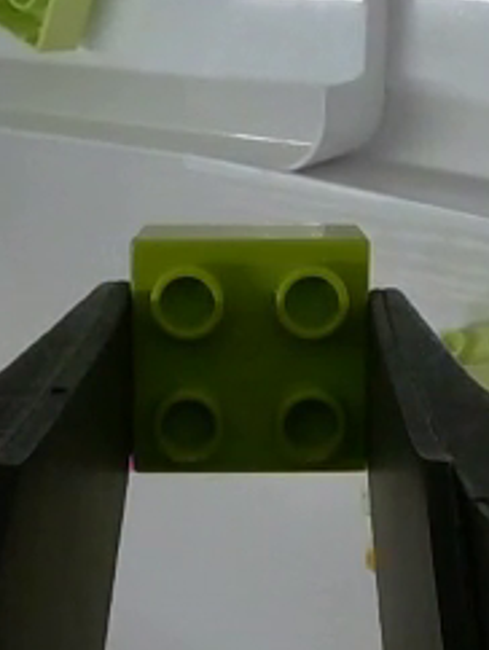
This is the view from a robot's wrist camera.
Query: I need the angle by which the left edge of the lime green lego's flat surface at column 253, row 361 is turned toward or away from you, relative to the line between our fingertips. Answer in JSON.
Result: {"direction": "none", "degrees": 0}
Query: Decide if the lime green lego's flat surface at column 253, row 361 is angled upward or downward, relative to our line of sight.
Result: Down
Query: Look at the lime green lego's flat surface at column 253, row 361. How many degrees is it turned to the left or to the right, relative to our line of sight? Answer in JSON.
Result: {"direction": "left", "degrees": 3}
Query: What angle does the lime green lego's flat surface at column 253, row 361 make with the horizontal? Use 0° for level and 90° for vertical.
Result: 31 degrees
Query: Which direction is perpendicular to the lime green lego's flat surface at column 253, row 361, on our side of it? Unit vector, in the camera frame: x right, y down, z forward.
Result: [-0.06, 0.16, -0.99]
